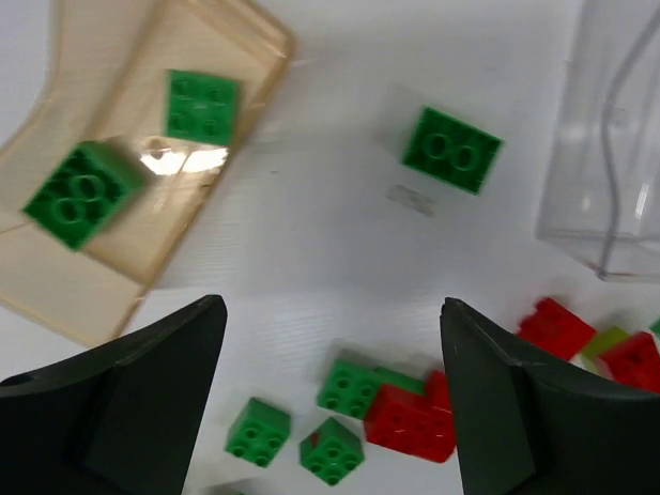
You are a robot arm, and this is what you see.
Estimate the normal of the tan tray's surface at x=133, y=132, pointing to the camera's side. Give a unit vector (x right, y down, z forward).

[0.07, 0.27, -0.96]

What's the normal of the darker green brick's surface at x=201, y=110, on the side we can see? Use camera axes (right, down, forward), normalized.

[0.12, 0.22, -0.97]

